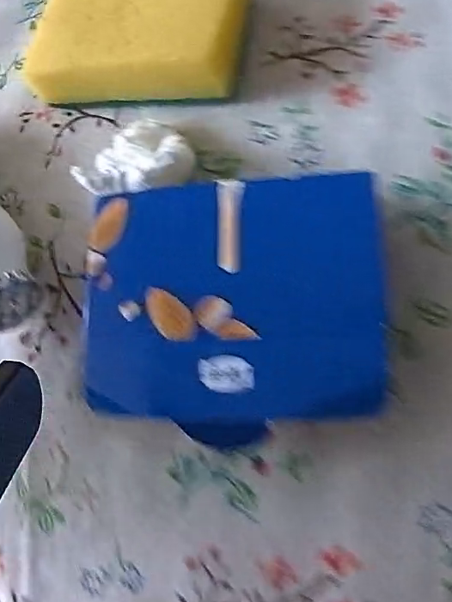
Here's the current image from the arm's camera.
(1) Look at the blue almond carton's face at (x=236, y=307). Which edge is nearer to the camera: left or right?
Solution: right
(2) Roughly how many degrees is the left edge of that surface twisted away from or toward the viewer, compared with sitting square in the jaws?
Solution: 12° away
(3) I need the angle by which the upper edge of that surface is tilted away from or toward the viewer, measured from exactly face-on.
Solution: 13° away
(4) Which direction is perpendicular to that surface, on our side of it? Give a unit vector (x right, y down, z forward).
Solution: [-0.27, -0.23, -0.94]
